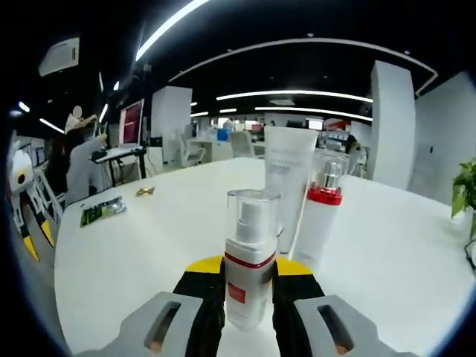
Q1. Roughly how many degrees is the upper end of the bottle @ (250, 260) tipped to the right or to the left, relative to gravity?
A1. 1° to the right

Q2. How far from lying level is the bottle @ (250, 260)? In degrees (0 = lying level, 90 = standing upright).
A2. 71°

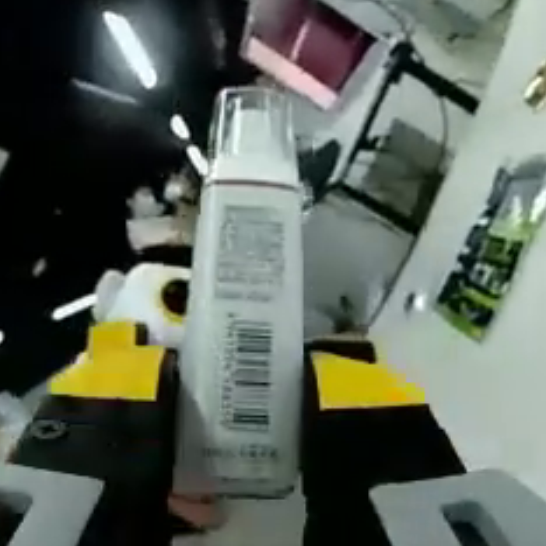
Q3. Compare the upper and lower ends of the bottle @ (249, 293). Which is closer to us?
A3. The lower end

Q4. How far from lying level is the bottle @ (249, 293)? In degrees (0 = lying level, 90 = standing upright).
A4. 25°

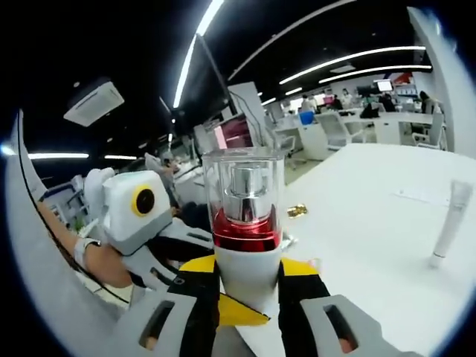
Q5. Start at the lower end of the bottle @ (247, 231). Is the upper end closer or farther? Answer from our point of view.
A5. Closer

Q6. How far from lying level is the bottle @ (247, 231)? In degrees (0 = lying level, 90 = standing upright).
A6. 72°

